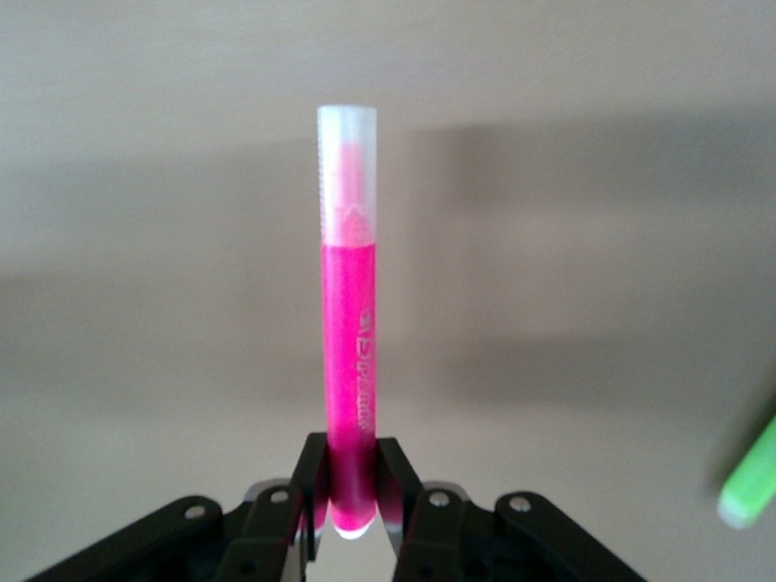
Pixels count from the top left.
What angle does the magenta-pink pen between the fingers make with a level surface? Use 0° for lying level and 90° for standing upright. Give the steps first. Ends: lower x=354, y=538; upper x=346, y=105
Axis, upper to lower (right, down, forward): [-0.01, 0.96, 0.28]
Up: [-0.17, 0.40, -0.90]
Result: 8 degrees.
